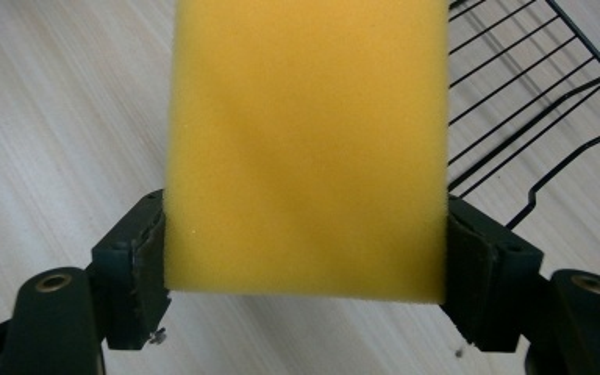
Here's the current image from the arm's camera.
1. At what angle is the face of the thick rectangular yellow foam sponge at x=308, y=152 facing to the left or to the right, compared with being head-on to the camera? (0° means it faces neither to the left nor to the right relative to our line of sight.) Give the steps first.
Normal (right, down, forward): (0.06, -0.01, -1.00)
Result: right by 5 degrees
